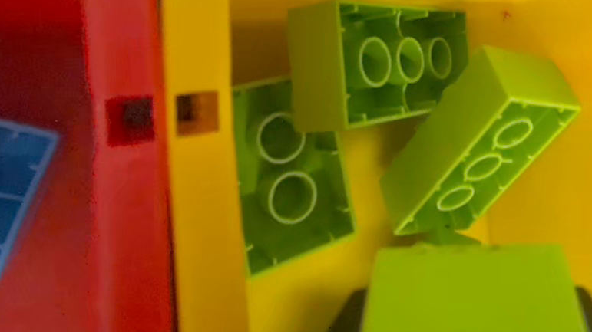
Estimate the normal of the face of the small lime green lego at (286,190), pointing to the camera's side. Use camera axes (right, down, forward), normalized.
(0.26, 0.08, -0.96)

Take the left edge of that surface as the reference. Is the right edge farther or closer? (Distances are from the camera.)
farther

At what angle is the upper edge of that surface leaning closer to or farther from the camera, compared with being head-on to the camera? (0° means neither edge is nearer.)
7 deg closer to the camera

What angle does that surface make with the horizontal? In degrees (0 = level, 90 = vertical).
2 deg

